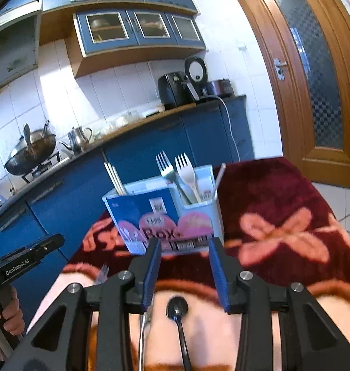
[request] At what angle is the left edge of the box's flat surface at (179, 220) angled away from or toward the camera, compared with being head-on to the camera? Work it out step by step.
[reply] Normal (right, down, forward): x=-0.13, y=0.35, z=-0.93
Result: 7 deg away
